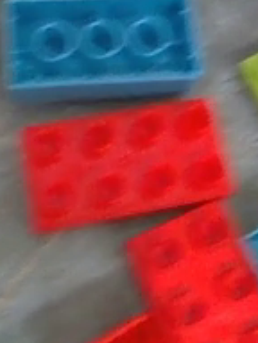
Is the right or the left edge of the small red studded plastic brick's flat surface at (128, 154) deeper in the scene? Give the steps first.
Normal (right, down, forward): (0.15, -0.13, -0.98)
Result: Right.
